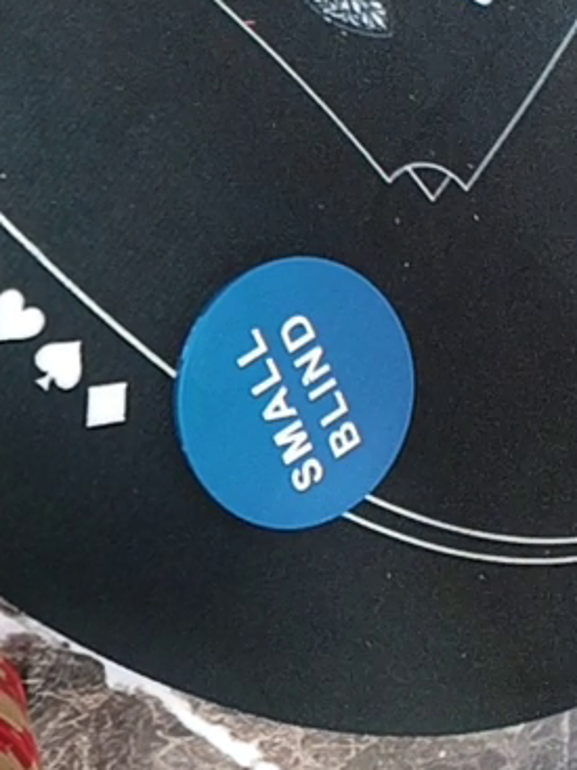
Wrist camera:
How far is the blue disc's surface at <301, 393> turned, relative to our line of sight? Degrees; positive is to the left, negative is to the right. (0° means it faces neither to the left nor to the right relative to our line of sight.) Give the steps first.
Normal (right, down, forward): x=0.42, y=0.13, z=-0.90
Result: -26

